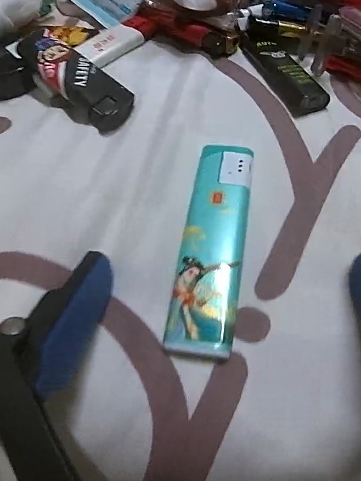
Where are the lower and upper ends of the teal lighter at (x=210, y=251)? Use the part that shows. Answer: (x=196, y=357) and (x=225, y=144)
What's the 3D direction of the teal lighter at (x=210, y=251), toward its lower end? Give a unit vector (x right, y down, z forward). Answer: [-0.17, 0.90, -0.40]
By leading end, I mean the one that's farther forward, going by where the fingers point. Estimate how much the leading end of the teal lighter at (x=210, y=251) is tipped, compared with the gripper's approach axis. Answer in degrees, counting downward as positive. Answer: -37
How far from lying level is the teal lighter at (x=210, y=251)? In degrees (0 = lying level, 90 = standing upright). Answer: 0°
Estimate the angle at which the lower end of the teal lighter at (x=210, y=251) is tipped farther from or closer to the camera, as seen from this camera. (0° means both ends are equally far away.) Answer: Closer by 25°
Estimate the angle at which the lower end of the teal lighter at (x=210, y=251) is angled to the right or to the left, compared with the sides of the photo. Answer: Left by 8°
